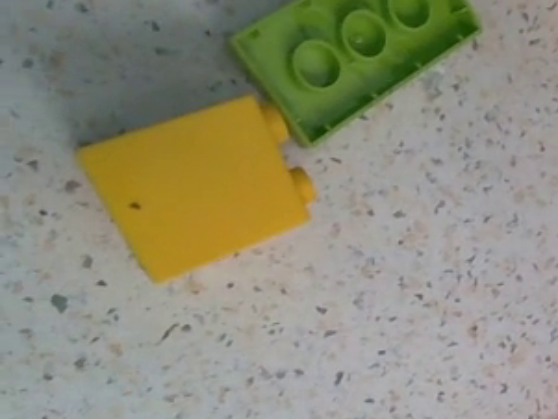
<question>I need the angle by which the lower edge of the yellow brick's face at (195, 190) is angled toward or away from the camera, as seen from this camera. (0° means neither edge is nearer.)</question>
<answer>1 degree away from the camera.</answer>
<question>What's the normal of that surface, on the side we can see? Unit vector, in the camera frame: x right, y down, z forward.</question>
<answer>[0.21, 0.04, -0.98]</answer>
